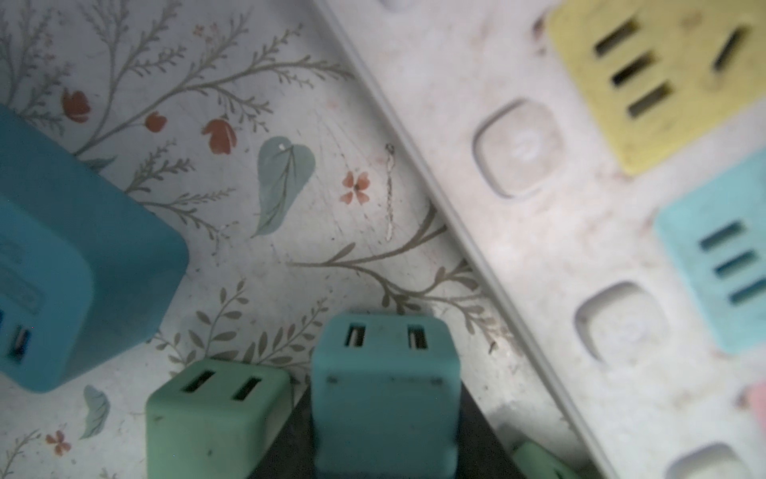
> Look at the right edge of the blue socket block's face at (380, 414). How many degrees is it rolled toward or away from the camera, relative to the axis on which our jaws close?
4 degrees toward.
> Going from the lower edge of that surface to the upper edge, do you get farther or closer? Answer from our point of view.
Closer.
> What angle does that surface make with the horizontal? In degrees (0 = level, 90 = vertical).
5 degrees.
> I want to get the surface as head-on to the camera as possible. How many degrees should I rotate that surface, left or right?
Turn it 5 degrees right.
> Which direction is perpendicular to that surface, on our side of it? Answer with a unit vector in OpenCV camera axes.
x=-0.05, y=0.11, z=-0.99
